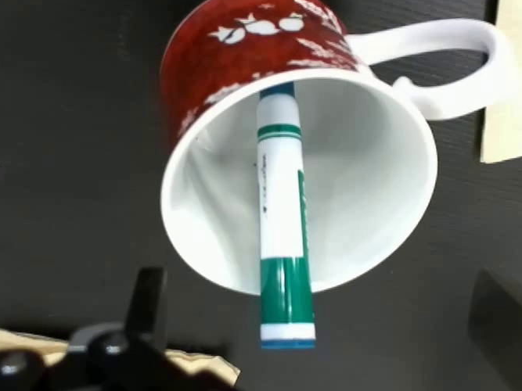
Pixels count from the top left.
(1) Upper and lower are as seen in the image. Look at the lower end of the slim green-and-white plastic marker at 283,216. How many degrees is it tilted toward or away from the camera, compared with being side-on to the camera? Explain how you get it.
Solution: Ends: lower 287,348; upper 278,84
Axis, upper to lower (right, down, forward): x=0.03, y=0.94, z=-0.33
Result: Toward the camera by 18°
